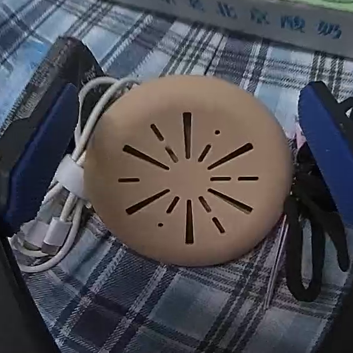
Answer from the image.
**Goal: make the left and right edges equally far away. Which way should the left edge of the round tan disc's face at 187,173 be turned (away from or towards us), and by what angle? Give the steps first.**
Normal (right, down, forward): (-0.08, 0.29, -0.95)
Result: Turn it 3° towards us.

